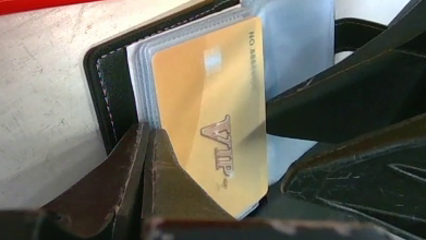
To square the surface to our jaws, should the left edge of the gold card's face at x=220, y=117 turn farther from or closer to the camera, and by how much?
turn it 40° farther from the camera
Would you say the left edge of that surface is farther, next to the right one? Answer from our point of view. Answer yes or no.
no
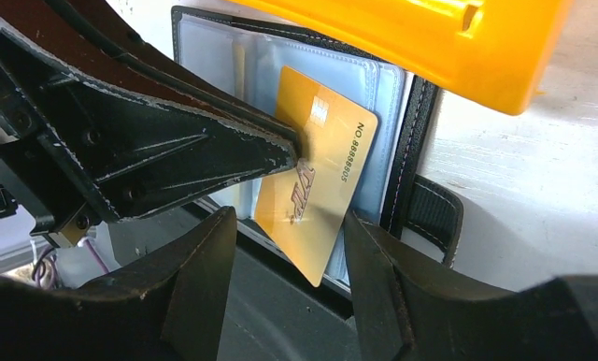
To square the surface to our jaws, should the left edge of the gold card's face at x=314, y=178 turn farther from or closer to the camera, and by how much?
turn it 46° closer to the camera
